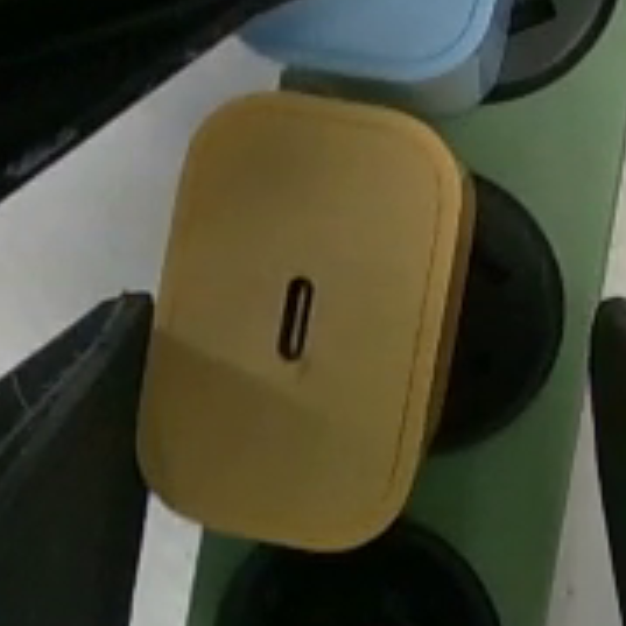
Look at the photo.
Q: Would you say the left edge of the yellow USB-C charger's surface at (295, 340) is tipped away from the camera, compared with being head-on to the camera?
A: Yes
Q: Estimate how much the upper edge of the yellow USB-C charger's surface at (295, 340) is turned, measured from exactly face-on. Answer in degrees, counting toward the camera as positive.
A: 4
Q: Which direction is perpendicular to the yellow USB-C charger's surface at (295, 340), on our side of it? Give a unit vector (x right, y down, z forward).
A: (-0.19, 0.06, -0.98)
